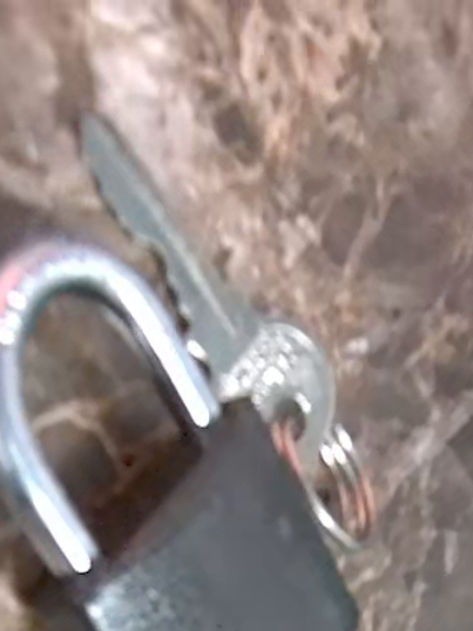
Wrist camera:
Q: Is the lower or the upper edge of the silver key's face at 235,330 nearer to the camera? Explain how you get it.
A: Normal (right, down, forward): x=0.47, y=-0.17, z=-0.87
Result: lower
